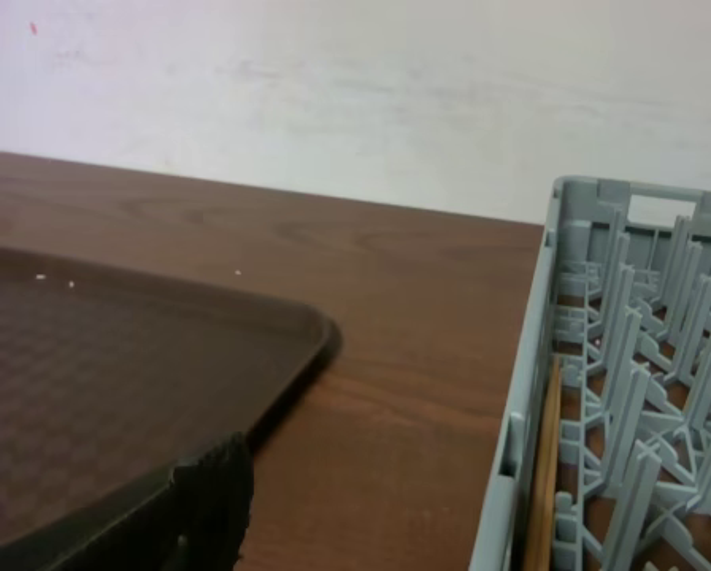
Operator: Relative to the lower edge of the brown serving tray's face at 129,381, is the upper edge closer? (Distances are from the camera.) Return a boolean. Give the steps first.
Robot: Normal (right, down, forward): x=-0.07, y=-0.86, z=-0.51
Result: False
